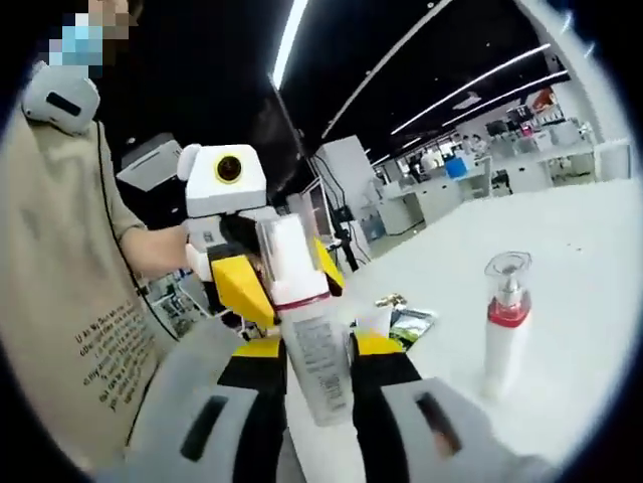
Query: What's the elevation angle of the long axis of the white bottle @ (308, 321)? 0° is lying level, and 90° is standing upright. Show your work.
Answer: Ends: upper (280, 217); lower (341, 422)
Axis, lower to upper (right, down, forward): (-0.26, -0.97, 0.05)
Up: (-0.39, -0.91, -0.13)
Result: 77°
